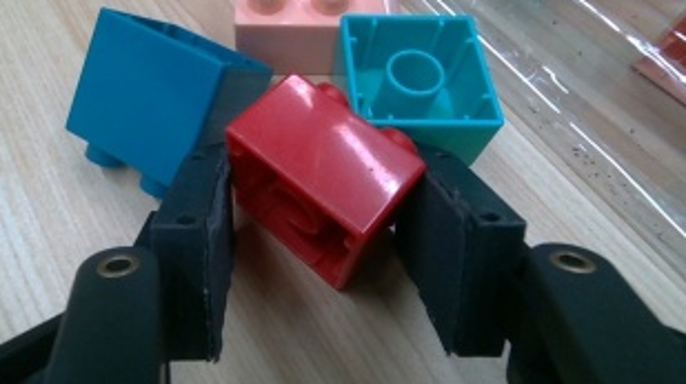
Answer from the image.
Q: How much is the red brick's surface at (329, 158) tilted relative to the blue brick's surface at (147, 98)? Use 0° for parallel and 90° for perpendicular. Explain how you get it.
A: Normal (right, down, forward): x=0.13, y=-0.38, z=-0.91
Other normal: x=-0.17, y=0.19, z=-0.97
Result: 38°
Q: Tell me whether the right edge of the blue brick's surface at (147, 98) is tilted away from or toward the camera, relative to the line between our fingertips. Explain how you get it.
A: Normal (right, down, forward): x=-0.17, y=0.19, z=-0.97
Line between the fingertips: x=0.99, y=0.00, z=0.14
Result: toward
